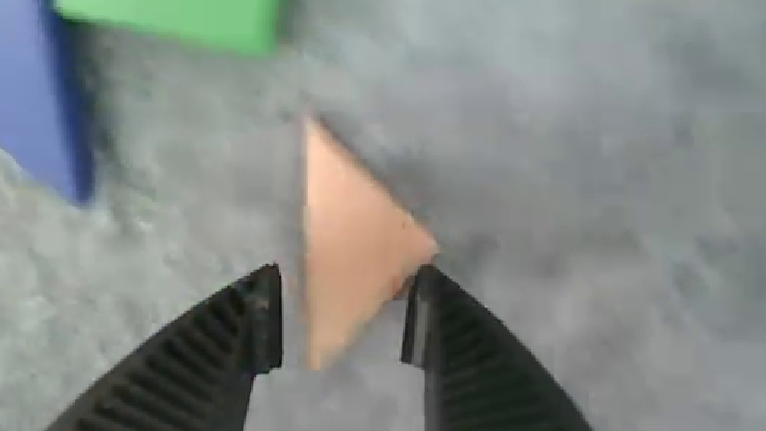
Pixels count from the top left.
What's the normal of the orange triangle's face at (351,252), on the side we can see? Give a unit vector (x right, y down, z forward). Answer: (0.05, 0.47, -0.88)
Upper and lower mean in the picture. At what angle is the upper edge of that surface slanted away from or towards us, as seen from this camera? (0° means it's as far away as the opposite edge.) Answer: 31 degrees towards us.
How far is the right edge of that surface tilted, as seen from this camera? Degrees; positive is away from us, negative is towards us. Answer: 0
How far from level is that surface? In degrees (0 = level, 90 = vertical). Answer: 2 degrees.
